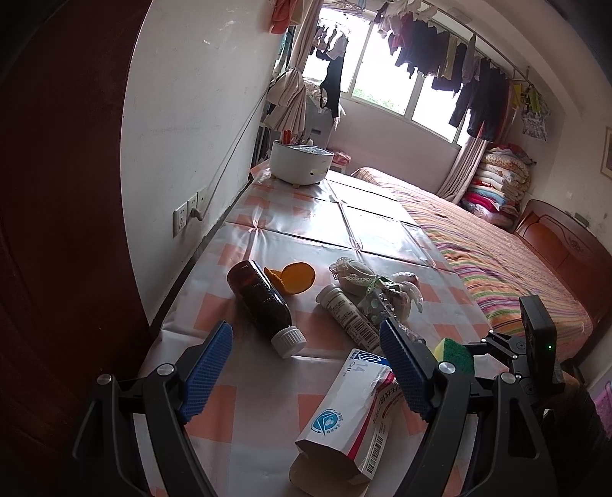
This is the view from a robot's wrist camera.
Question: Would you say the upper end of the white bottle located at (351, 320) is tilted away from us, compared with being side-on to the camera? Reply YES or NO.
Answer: YES

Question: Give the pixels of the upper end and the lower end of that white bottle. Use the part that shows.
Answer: (323, 288) and (379, 351)

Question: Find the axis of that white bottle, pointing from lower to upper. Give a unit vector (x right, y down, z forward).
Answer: x=-0.54, y=-0.57, z=0.62

